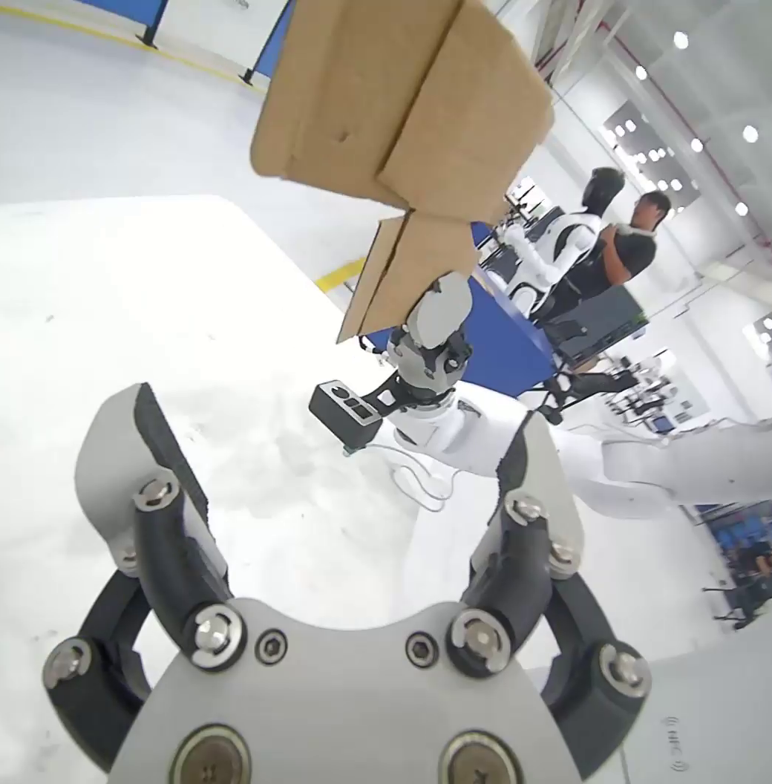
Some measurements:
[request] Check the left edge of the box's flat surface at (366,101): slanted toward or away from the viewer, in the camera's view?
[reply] toward
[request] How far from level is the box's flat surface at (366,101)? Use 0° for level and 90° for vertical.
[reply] 75°
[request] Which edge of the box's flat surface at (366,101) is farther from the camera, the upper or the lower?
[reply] lower
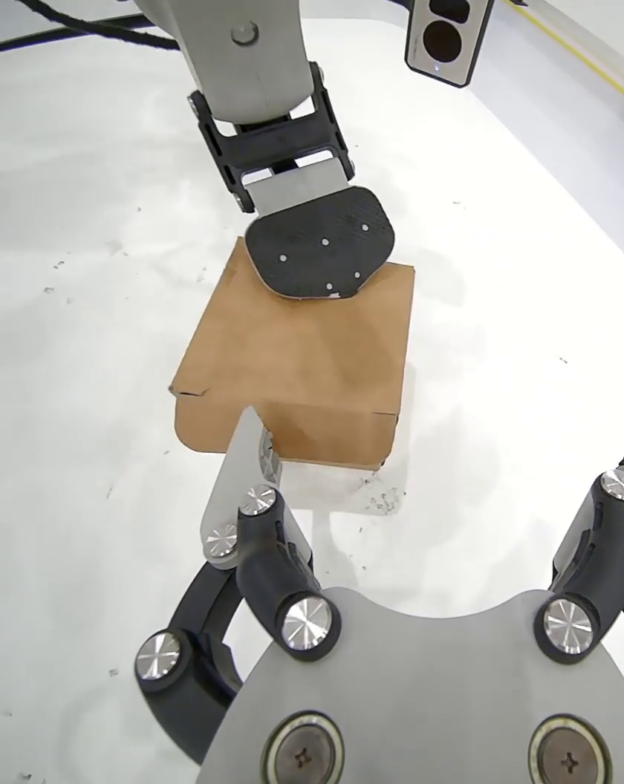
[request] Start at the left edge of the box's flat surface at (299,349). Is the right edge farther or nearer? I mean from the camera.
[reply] nearer
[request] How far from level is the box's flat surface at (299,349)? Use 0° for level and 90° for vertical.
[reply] 0°
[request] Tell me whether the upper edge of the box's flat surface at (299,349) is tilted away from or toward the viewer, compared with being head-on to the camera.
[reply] away
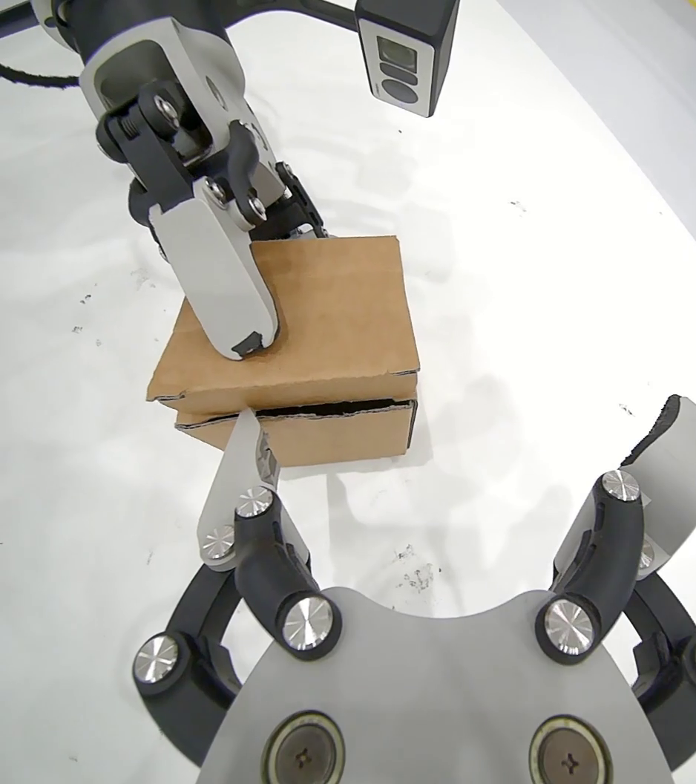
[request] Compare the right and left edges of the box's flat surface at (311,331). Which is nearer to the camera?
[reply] right
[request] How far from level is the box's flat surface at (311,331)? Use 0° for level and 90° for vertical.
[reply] 14°
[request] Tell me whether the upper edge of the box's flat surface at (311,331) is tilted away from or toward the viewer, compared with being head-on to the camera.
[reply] away
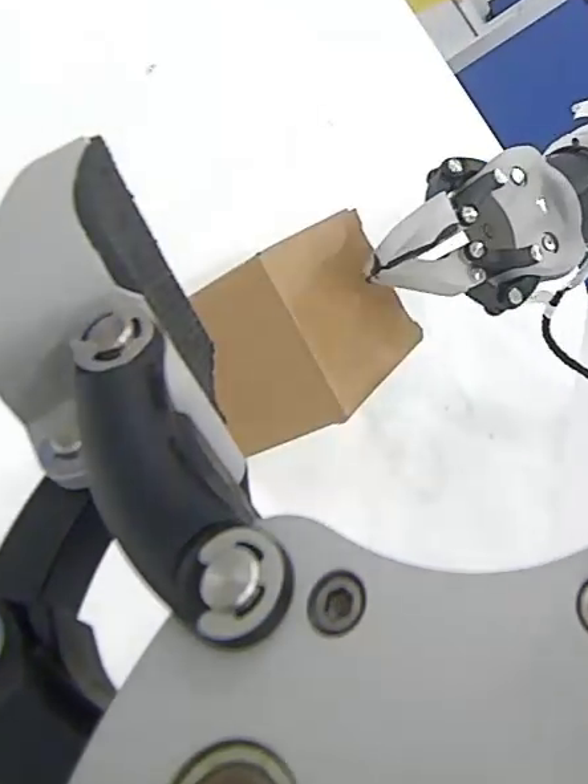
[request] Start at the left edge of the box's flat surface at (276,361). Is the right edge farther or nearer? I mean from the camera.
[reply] nearer
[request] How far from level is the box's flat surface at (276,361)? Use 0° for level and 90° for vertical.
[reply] 82°
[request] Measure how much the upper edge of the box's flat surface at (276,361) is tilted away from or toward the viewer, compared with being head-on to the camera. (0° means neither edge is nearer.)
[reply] 28° toward
